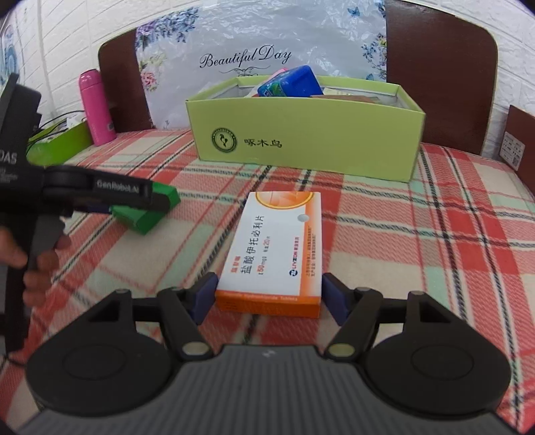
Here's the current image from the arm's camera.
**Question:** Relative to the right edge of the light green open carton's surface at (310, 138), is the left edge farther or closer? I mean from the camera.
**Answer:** farther

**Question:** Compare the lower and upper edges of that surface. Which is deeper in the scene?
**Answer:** lower

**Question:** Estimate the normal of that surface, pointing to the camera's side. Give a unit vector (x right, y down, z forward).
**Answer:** [-0.30, 0.67, -0.68]

